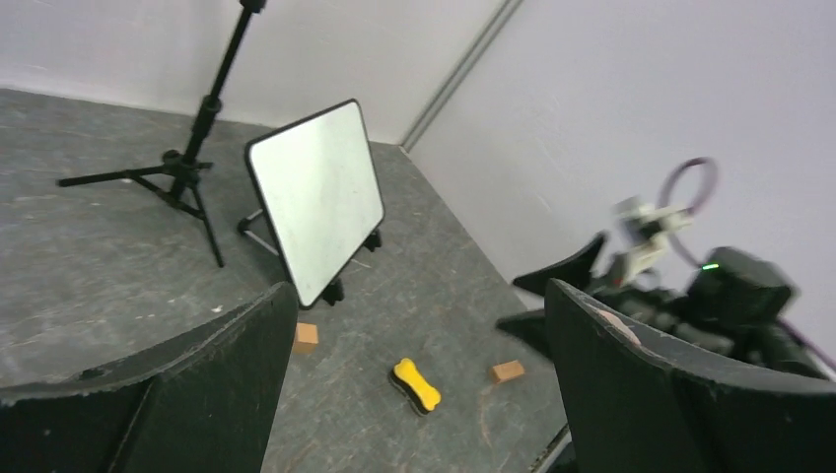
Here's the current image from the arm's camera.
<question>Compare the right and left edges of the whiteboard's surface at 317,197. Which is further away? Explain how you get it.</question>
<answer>Normal (right, down, forward): [0.94, -0.05, -0.33]
Result: Right</answer>
